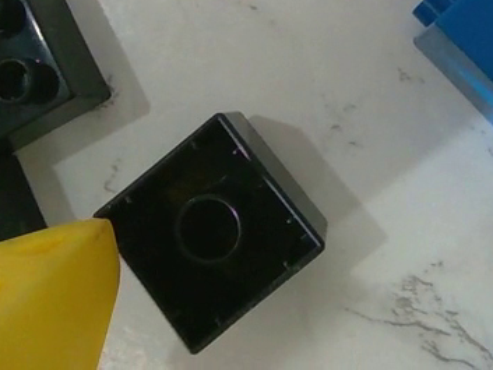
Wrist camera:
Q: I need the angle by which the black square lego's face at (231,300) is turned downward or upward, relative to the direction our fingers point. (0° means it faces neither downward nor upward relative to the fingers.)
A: up by 30 degrees
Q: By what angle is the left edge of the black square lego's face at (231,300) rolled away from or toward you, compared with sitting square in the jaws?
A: away by 2 degrees
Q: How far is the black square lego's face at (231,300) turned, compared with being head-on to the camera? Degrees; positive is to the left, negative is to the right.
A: 10
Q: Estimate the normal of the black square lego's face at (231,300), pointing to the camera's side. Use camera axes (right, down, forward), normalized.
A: [-0.14, 0.16, -0.98]
